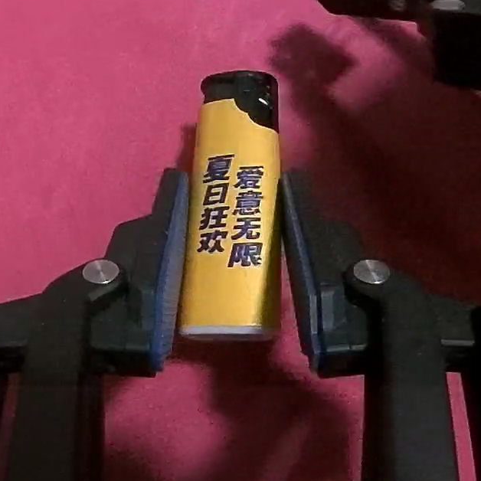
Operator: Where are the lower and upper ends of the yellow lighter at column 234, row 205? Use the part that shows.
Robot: column 224, row 339 and column 245, row 70
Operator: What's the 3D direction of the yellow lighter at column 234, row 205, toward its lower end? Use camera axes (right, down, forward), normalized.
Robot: [-0.06, 0.93, -0.36]
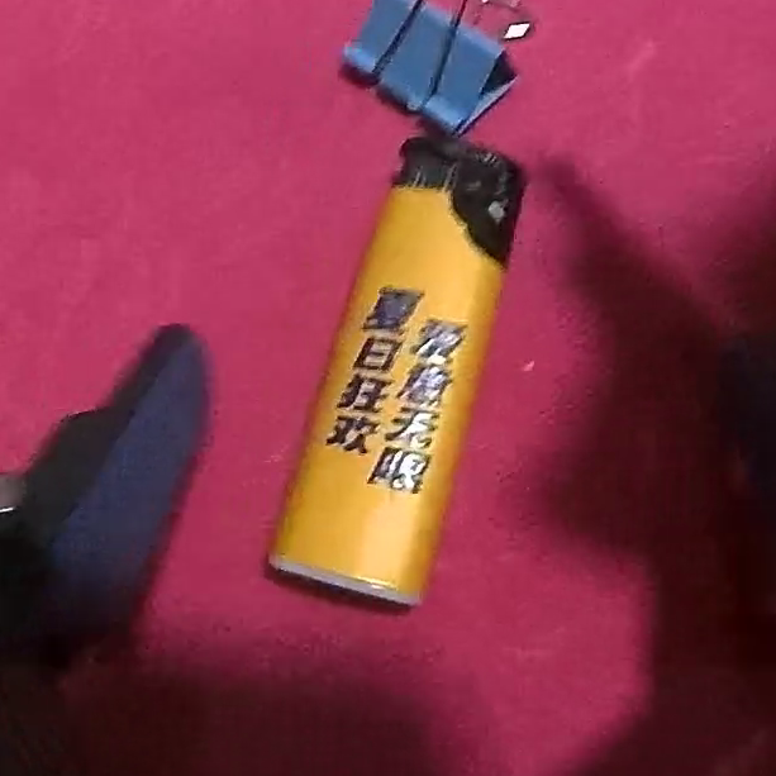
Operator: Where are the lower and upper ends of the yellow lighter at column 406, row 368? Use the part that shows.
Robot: column 343, row 590 and column 469, row 144
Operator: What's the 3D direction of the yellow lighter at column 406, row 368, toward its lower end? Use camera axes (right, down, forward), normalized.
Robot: [-0.27, 0.92, -0.28]
